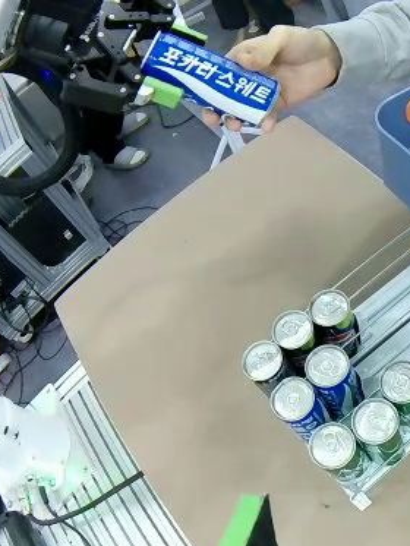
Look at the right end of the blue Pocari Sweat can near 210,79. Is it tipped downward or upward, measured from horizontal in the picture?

down

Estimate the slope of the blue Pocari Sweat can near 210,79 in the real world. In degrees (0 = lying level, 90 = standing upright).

43°

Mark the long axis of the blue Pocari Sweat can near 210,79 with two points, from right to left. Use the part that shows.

272,108 and 147,51

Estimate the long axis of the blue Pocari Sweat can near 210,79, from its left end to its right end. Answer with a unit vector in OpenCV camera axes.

x=0.92, y=0.34, z=0.20

